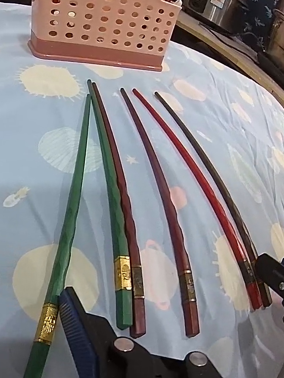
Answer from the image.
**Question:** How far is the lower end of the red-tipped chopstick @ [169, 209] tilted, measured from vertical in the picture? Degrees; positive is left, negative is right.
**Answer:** -16

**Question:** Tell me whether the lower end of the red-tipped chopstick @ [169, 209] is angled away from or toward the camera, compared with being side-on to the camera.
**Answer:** toward

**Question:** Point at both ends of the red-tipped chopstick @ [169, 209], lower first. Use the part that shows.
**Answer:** [192, 336] and [121, 88]

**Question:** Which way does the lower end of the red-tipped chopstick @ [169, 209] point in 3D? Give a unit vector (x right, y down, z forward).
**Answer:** x=0.22, y=0.79, z=-0.57

